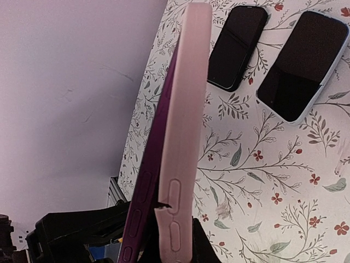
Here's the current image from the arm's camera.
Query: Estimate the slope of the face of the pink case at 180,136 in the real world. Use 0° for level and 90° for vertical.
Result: 58 deg
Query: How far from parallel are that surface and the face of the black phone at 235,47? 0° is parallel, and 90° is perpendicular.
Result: 57 deg
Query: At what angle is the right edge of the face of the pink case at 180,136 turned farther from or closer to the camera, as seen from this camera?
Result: farther by 7 deg
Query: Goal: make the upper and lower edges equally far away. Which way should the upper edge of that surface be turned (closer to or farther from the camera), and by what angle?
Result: turn it closer to the camera by 4 deg
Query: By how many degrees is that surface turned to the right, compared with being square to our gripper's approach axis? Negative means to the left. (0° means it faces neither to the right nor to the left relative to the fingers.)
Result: 7
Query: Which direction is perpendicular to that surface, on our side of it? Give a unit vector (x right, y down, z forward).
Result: [0.09, -0.10, -0.99]
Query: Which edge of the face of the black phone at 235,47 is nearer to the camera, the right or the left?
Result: right
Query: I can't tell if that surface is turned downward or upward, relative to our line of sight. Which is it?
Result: up
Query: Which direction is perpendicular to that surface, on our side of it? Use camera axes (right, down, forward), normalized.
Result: [-0.78, -0.12, -0.61]
